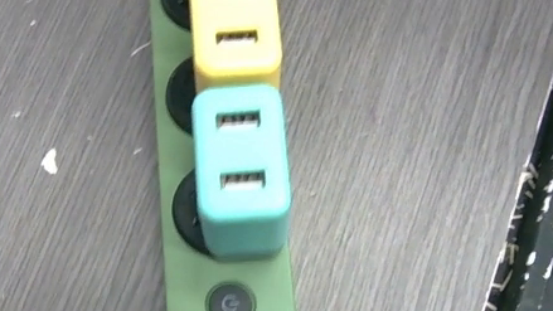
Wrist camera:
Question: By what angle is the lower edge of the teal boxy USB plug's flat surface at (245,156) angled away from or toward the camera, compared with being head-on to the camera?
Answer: toward by 24 degrees

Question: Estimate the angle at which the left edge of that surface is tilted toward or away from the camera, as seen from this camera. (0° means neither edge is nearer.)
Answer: toward by 1 degree

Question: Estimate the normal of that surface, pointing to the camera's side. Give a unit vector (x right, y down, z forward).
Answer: [0.07, -0.41, -0.91]

